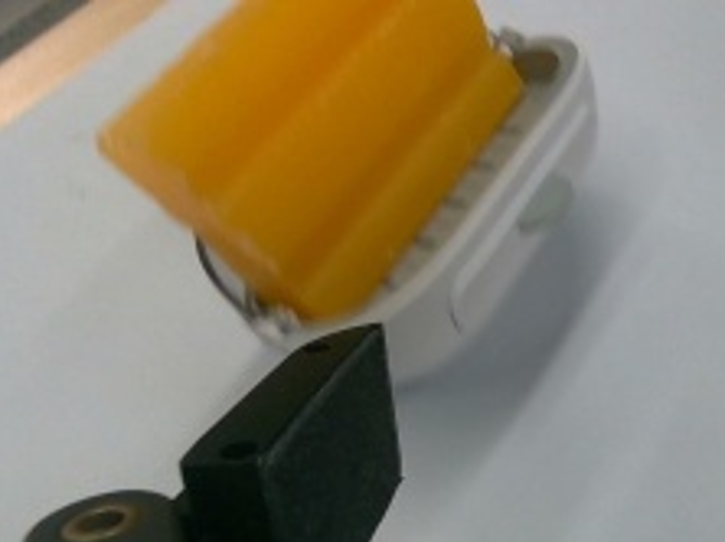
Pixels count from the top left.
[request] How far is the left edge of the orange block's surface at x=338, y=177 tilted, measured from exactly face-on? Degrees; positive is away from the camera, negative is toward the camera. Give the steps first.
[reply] Normal (right, down, forward): (0.50, -0.04, -0.87)
Result: -29
